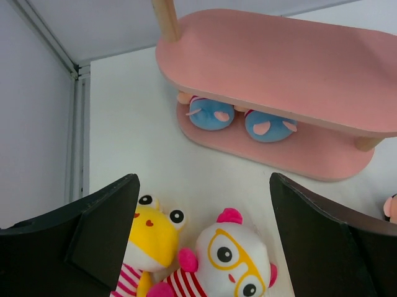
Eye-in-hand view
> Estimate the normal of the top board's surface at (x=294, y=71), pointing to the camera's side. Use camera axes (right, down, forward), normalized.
[-0.11, -0.45, -0.89]
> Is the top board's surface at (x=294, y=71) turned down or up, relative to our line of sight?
up
